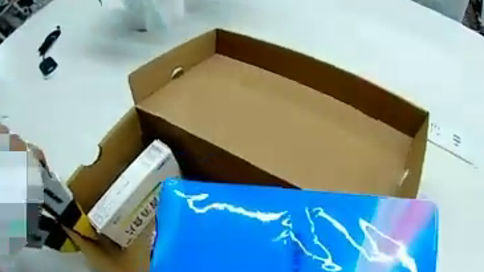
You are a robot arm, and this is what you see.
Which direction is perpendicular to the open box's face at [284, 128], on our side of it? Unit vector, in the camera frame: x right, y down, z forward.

x=0.04, y=-0.72, z=-0.69

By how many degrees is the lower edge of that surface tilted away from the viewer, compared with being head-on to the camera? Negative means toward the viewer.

-48

